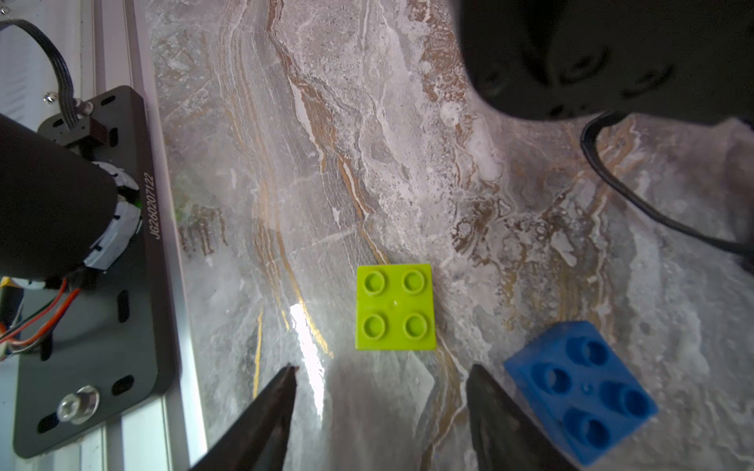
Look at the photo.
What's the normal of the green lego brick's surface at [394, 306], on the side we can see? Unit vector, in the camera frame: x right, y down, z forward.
[-0.10, -0.32, -0.94]
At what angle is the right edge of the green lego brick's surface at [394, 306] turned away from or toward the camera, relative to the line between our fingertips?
6° toward
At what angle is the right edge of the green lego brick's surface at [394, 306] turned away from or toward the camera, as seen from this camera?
2° toward
